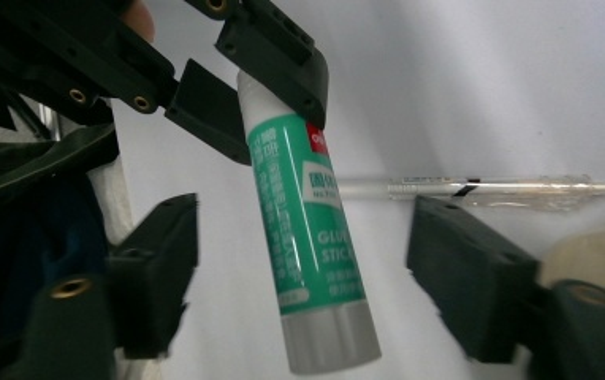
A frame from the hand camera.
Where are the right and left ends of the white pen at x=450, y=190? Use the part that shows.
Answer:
x=604, y=195 and x=338, y=186
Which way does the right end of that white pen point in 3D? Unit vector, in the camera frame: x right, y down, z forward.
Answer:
x=0.95, y=0.03, z=-0.31
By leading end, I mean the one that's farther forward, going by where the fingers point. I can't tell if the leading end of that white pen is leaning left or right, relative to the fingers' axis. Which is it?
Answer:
left
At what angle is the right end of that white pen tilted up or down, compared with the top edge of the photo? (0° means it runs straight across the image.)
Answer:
down by 2 degrees
